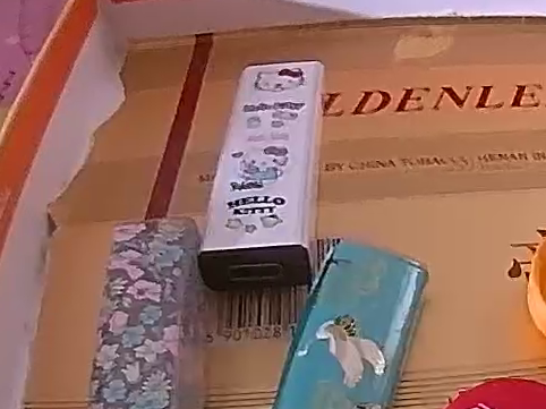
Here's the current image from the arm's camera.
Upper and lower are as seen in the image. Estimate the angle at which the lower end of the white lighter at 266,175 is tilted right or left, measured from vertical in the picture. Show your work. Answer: Ends: lower 249,296; upper 289,56
Result: 10° left
